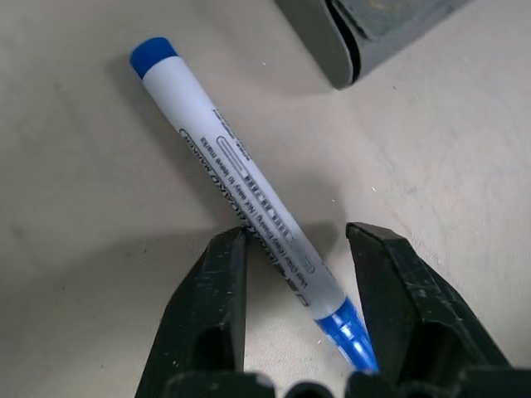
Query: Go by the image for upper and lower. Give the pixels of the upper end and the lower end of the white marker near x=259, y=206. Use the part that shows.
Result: x=144, y=42 and x=375, y=371
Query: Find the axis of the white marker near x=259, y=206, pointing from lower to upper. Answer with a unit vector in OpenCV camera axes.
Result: x=-0.57, y=-0.82, z=-0.09
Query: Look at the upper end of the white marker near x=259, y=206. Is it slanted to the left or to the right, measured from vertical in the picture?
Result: Left
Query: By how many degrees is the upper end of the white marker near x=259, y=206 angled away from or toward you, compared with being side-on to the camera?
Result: Toward by 7 degrees
